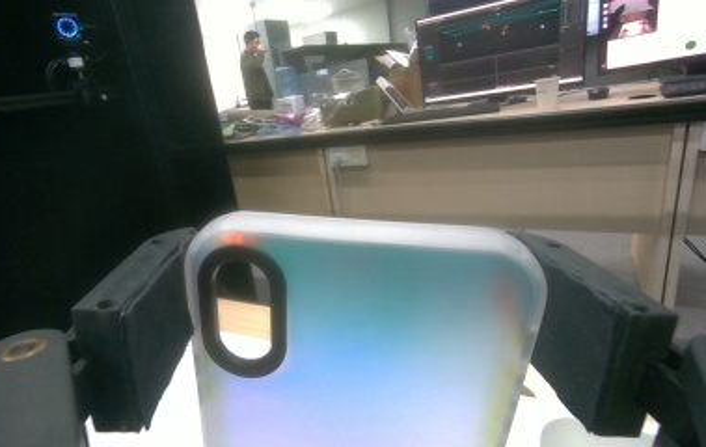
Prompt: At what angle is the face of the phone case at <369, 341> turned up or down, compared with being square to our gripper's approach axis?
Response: 1° up.

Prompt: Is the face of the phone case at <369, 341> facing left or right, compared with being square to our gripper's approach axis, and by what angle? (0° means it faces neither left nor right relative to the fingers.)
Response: 5° left.

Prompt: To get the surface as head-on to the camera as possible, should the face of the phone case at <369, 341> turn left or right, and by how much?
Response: Turn it 3° left.

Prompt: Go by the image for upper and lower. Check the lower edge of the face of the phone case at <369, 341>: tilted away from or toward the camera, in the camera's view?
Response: Away from the camera.

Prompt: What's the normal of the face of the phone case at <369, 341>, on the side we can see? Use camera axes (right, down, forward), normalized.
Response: [0.01, 0.30, -0.96]

